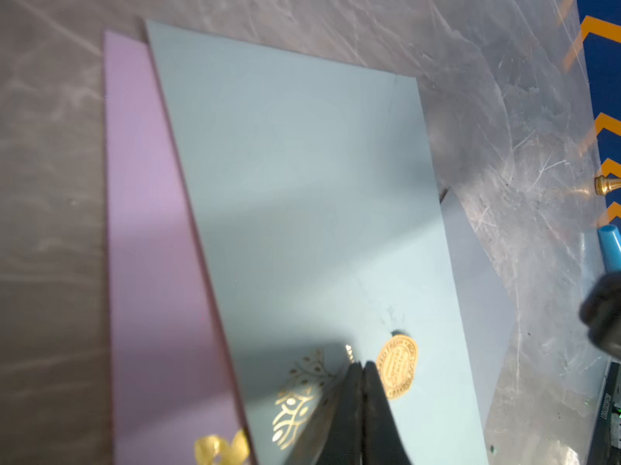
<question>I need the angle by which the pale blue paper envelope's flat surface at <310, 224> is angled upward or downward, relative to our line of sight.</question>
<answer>Up by 5 degrees</answer>
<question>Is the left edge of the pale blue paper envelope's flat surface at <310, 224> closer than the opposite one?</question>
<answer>Yes</answer>
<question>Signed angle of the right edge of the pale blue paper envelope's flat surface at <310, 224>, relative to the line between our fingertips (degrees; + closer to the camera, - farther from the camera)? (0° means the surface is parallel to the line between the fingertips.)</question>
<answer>-39</answer>
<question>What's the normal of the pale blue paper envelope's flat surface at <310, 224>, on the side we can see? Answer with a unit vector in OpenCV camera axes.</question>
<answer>x=0.46, y=-0.05, z=-0.89</answer>
